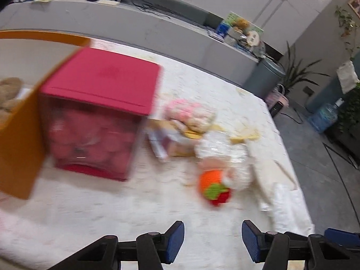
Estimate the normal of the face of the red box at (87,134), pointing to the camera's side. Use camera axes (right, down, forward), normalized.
x=0.04, y=0.68, z=-0.74
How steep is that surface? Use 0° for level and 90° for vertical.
88 degrees
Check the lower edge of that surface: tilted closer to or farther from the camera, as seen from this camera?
farther
